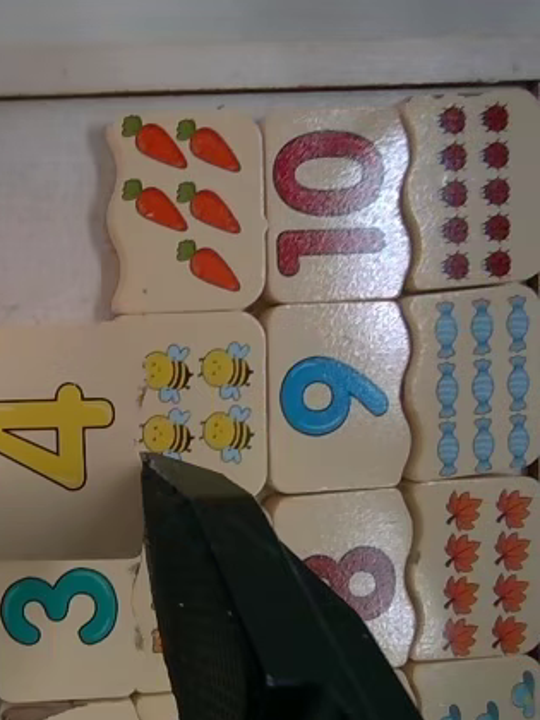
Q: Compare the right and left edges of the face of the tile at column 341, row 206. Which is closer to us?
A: The left edge
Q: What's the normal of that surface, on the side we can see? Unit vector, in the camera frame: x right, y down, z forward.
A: (0.43, -0.01, -0.90)
